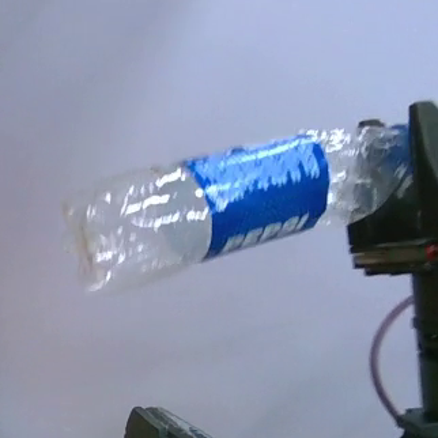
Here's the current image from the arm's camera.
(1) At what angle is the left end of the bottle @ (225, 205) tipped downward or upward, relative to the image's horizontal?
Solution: downward by 15°
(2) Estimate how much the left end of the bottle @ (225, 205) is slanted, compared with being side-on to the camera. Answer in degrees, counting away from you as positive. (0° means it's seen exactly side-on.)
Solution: -35
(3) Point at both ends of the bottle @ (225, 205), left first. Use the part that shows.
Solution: (72, 246) and (412, 154)
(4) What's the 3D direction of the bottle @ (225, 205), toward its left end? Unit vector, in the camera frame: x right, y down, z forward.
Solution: [-0.82, 0.21, -0.53]
